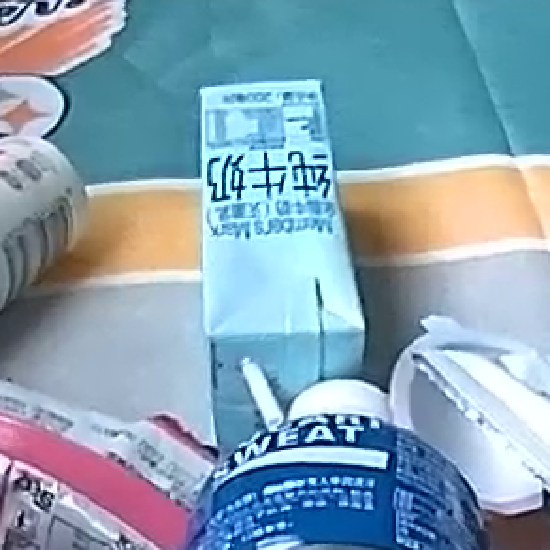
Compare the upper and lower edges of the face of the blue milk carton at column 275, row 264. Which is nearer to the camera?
The lower edge
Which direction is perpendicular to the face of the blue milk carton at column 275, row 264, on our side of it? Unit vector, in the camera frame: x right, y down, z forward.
x=-0.04, y=-0.74, z=-0.67
